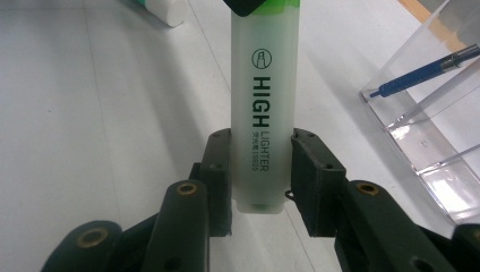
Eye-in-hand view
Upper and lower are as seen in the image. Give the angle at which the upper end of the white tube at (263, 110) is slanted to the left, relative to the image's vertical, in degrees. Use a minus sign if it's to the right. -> -2
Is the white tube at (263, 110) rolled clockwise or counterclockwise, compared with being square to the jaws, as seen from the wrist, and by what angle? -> 1° CW
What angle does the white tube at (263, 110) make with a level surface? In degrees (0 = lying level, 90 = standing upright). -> 39°
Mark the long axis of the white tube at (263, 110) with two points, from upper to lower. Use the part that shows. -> (266, 0) and (260, 212)
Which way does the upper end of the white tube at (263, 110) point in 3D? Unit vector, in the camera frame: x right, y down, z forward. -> x=0.02, y=-0.99, z=-0.16
